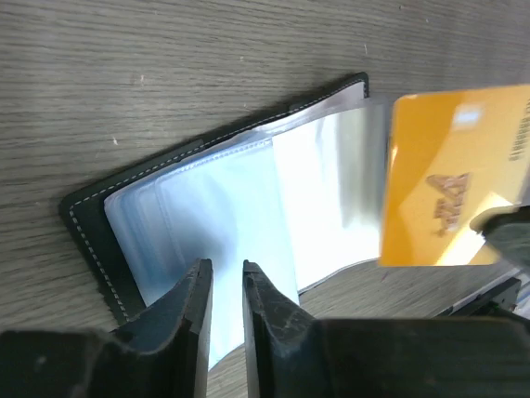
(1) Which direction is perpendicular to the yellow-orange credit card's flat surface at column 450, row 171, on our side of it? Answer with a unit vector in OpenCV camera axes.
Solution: [-0.09, 0.49, -0.86]
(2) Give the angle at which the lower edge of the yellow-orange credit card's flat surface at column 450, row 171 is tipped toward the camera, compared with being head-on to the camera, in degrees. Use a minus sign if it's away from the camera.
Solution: -28
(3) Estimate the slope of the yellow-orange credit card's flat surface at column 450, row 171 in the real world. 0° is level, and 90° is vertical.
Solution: 46 degrees
